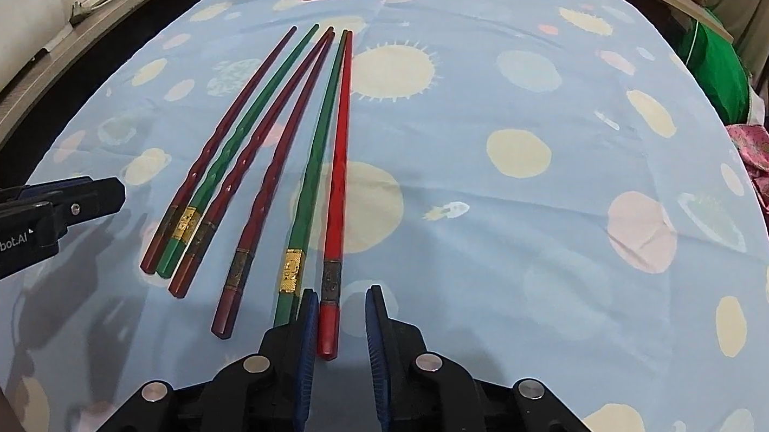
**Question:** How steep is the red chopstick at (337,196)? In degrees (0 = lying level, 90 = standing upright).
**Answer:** 0 degrees

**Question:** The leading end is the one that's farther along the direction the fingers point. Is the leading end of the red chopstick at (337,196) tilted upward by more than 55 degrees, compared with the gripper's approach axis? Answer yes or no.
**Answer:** no

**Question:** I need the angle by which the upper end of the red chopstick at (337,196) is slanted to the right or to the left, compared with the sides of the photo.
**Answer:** 4 degrees to the right

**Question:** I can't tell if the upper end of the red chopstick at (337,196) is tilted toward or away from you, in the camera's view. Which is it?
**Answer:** away from me

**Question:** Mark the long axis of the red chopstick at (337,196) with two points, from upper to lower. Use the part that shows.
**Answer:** (349,33) and (326,360)

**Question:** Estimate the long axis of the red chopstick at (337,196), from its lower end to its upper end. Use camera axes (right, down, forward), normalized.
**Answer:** (-0.02, -0.84, 0.54)

